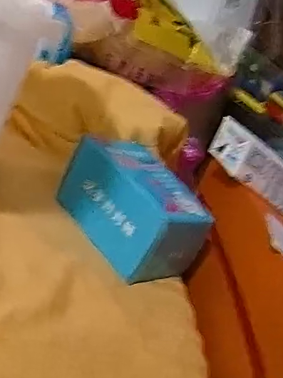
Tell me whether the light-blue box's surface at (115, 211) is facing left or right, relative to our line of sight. left
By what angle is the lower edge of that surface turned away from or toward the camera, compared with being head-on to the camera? 6 degrees toward
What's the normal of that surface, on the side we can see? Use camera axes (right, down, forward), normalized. x=-0.48, y=-0.12, z=-0.87
